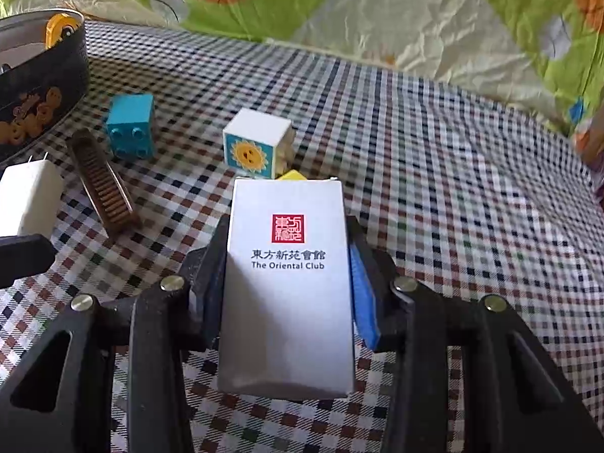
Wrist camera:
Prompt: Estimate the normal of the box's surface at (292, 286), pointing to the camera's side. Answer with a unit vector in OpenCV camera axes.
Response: [0.01, -0.42, -0.91]

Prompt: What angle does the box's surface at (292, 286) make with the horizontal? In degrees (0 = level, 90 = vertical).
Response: 15°

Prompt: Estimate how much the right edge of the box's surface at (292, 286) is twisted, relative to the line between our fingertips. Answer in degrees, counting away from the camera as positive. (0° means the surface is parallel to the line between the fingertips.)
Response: -2

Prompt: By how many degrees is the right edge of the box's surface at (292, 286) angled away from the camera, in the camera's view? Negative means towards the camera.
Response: -1

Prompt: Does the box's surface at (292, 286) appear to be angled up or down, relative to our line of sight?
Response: up

